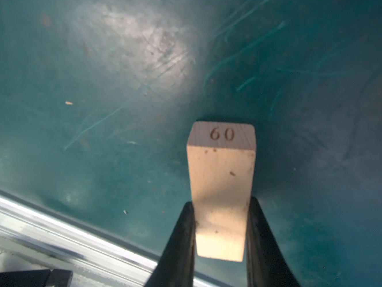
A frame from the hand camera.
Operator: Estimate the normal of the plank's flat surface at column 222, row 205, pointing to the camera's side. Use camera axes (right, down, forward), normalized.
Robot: x=-0.14, y=0.65, z=-0.75
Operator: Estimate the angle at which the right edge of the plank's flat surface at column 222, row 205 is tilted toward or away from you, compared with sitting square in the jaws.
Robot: toward by 4 degrees
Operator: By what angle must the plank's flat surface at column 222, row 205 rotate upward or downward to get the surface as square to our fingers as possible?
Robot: turn it up by 2 degrees
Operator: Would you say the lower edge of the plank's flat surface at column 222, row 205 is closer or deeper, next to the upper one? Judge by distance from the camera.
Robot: deeper
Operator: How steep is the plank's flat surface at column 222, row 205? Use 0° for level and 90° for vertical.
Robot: 4 degrees
